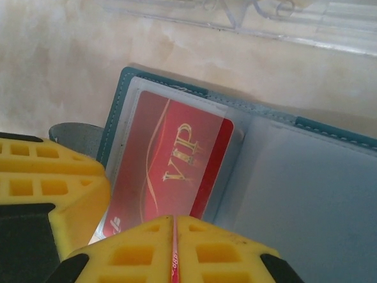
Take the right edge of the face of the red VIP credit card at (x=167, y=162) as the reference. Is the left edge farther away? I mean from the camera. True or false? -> True
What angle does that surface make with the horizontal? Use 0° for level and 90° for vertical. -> 3°
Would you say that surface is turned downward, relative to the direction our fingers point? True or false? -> False
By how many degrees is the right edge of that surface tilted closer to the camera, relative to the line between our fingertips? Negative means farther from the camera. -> 35
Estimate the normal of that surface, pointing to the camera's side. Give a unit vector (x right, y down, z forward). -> x=-0.53, y=-0.01, z=-0.85
